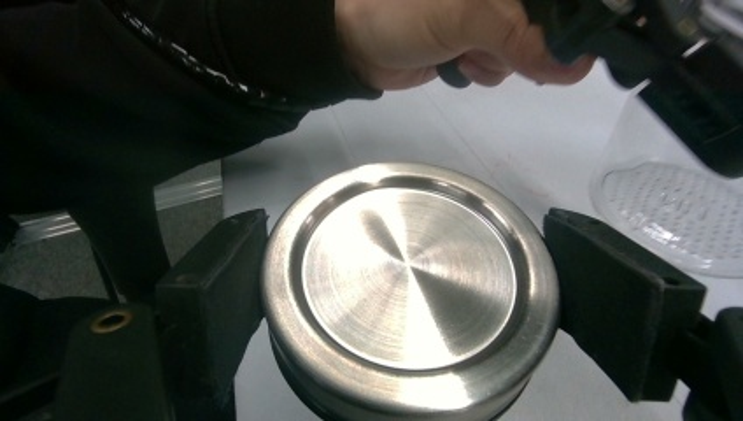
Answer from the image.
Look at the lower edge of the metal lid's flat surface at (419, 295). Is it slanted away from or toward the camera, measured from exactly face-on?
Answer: Toward.
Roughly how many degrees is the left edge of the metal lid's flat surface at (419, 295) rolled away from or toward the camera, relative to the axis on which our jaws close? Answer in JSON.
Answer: {"direction": "away", "degrees": 3}
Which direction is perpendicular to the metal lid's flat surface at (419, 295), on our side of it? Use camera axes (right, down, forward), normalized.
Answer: (-0.04, -0.61, -0.79)
